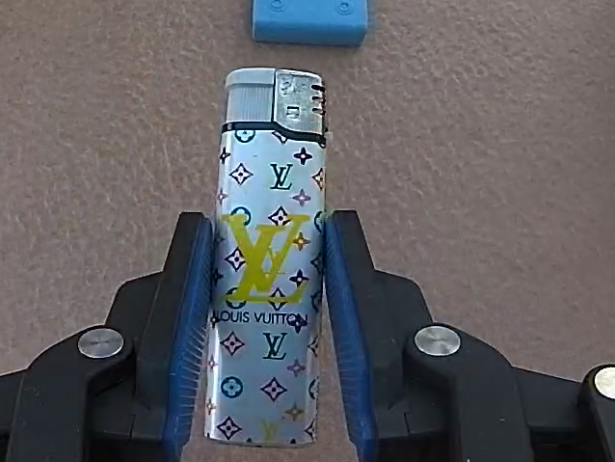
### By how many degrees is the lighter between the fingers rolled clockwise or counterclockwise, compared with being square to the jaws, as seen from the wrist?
0 degrees

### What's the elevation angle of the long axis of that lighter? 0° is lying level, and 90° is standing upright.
8 degrees

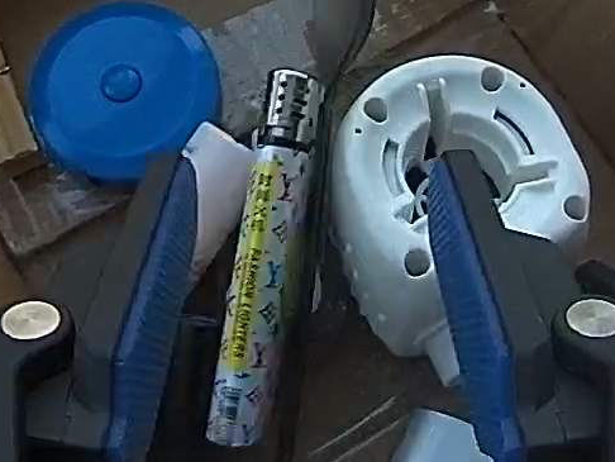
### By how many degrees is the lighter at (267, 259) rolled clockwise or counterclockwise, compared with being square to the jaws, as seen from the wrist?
12 degrees clockwise

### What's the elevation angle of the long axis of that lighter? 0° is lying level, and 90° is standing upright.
2 degrees

